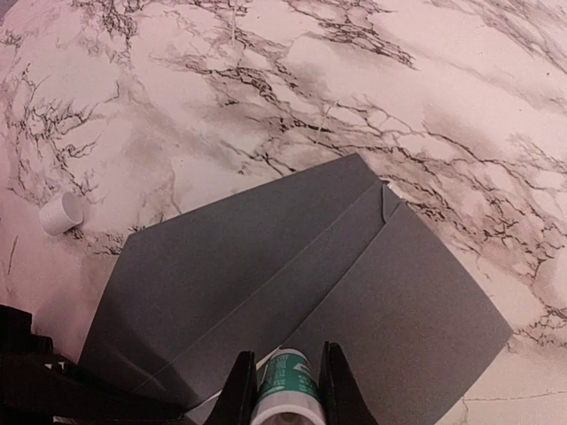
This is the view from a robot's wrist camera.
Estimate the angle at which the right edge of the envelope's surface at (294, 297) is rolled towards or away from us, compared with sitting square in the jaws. Towards us by 6 degrees.
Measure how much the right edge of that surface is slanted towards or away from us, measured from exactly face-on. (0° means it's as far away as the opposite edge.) Towards us by 3 degrees.
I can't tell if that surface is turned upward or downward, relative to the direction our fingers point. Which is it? Upward.
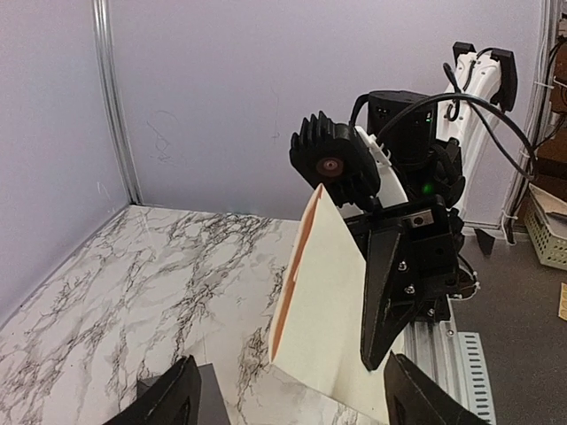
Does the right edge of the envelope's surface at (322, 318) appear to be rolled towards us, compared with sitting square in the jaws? No.
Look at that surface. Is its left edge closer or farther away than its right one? Closer.
